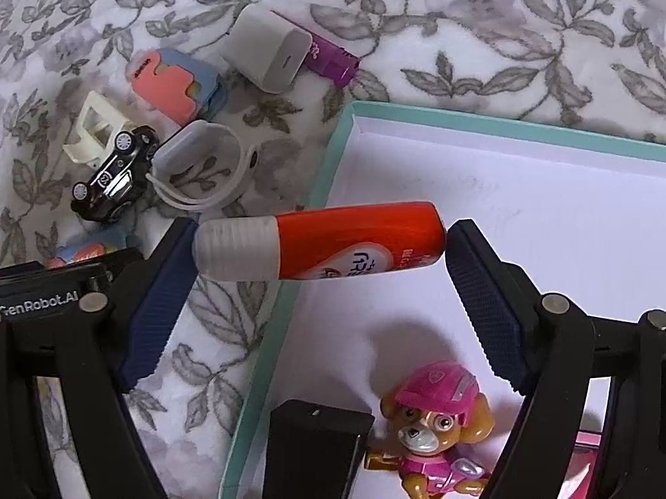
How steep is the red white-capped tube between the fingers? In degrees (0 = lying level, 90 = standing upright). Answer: 16°
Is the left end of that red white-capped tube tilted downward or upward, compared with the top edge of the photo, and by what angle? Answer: 6° down
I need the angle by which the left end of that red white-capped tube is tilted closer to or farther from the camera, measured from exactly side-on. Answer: 4° closer
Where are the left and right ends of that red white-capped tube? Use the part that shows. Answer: x=193, y=253 and x=444, y=228
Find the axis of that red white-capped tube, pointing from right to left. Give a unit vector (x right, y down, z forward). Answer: [-0.99, 0.11, -0.10]
